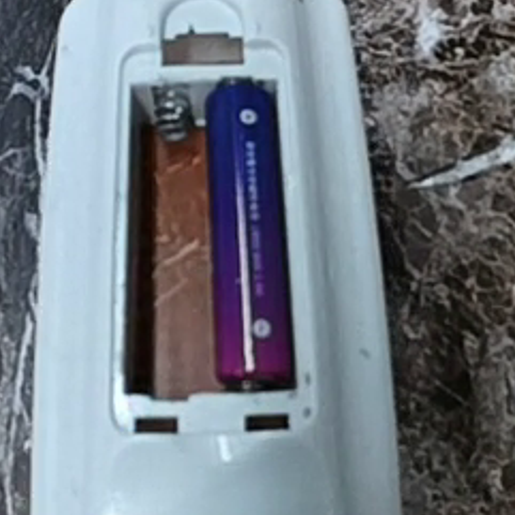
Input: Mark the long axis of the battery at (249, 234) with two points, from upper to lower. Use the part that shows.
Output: (238, 79) and (258, 389)
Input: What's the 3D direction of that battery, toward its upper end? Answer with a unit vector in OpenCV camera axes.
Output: [-0.07, -0.94, 0.34]
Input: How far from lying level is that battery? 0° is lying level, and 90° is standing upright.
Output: 5 deg
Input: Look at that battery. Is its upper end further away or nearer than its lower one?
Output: Further away
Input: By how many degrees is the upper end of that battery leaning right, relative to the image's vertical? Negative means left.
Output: -4
